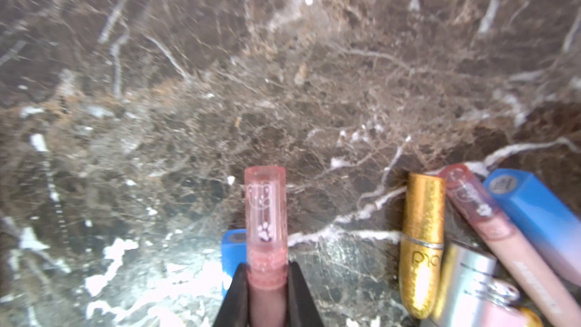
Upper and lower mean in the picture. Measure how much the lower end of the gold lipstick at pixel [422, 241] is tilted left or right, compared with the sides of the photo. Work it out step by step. Ends: lower [416, 317]; upper [427, 175]
Result: 4° left
